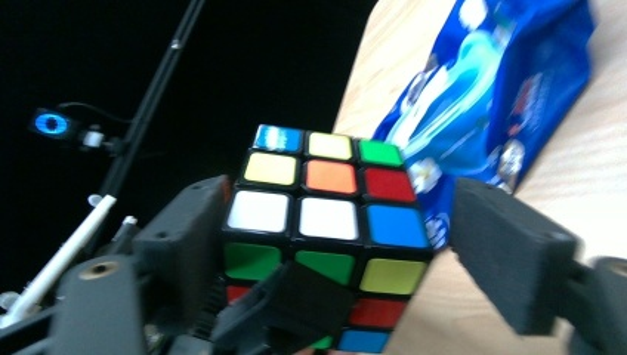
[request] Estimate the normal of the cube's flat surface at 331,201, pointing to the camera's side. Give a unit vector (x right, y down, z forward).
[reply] x=0.10, y=-0.79, z=-0.61
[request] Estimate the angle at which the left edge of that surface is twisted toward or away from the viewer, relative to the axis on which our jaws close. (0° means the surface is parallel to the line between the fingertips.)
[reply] Toward by 5 degrees.
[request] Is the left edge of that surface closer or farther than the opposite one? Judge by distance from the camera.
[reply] Closer.
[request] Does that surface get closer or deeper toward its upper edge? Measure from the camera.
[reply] Deeper.
